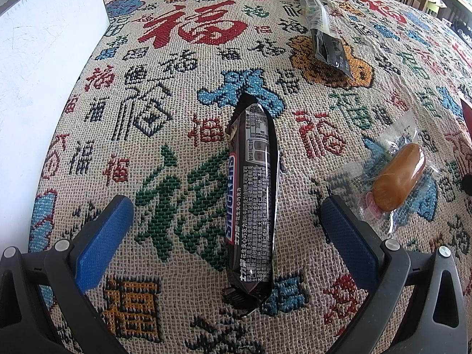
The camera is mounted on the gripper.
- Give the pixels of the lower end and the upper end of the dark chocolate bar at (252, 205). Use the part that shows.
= (246, 314) and (253, 93)
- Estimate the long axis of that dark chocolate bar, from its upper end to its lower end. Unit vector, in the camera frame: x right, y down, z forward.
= (-0.05, 0.92, -0.39)
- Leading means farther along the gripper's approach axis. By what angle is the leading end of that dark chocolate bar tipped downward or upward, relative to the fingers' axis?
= 41 deg up
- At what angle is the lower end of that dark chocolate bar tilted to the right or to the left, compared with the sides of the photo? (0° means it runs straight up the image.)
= 2 deg left
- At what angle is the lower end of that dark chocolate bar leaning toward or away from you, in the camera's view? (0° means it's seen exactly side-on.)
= 21 deg toward
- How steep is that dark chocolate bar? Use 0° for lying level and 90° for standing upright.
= 1 deg
